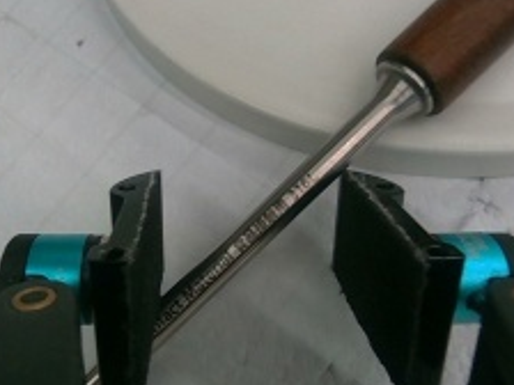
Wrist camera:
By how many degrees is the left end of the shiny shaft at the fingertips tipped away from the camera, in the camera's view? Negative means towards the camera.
-8
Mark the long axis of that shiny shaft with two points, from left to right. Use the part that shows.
145,339 and 416,76
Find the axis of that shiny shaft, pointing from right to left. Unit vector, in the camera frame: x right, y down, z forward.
x=-0.71, y=0.69, z=-0.13
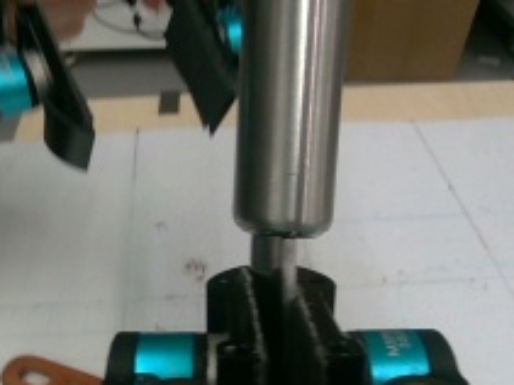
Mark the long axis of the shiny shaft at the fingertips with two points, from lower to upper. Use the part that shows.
283,234 and 296,0
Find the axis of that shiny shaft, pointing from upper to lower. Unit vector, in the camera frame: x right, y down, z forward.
x=-0.03, y=0.99, z=0.11
